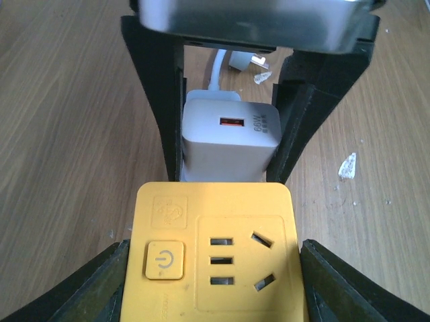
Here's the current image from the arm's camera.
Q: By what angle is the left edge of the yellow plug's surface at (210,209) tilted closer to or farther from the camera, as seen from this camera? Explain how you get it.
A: Normal (right, down, forward): [0.04, -0.48, -0.88]
Result: 2° closer
